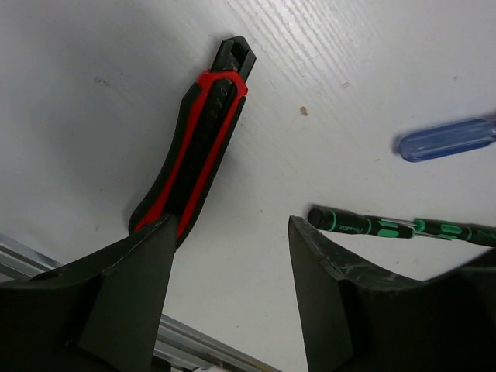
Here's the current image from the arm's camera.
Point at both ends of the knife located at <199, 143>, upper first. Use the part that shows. <244, 38> and <156, 243>
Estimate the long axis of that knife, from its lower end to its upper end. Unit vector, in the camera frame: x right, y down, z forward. [0.44, -0.81, -0.39]
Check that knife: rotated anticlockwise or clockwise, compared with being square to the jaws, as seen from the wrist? Clockwise
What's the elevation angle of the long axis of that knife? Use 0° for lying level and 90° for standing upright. 1 degree
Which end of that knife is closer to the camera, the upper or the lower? Upper
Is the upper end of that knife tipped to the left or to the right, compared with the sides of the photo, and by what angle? 23 degrees right
